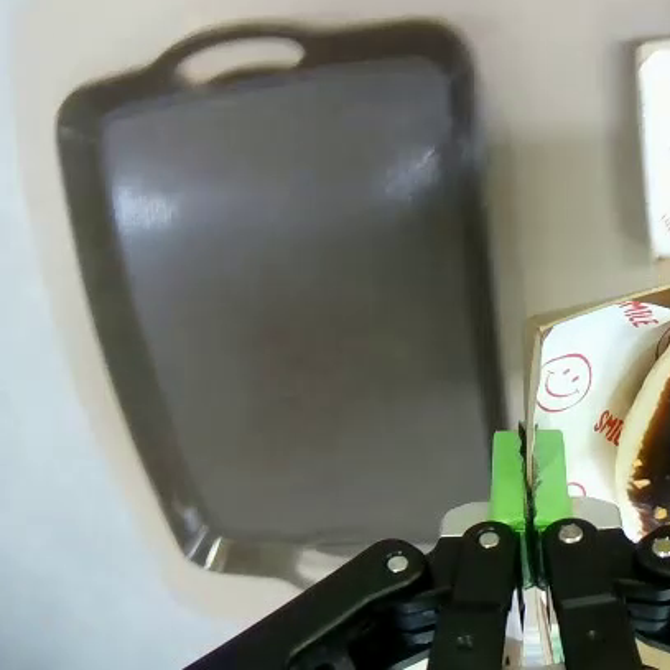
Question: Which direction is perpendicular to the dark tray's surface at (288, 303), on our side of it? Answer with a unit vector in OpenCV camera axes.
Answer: (-0.24, 0.37, -0.89)

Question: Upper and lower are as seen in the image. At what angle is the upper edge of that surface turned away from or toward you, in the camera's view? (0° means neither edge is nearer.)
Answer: 20 degrees toward me.

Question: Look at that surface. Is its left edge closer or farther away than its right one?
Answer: Farther away.

